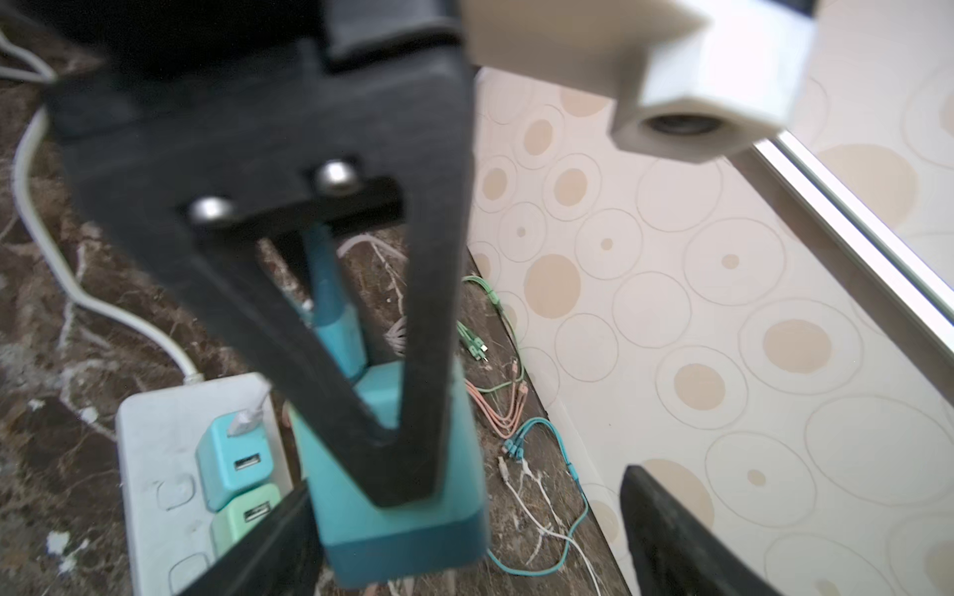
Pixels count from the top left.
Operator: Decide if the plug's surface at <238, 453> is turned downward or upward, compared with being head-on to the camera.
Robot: up
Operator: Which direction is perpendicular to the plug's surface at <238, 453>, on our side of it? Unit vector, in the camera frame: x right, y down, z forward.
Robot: (0.60, -0.53, -0.60)
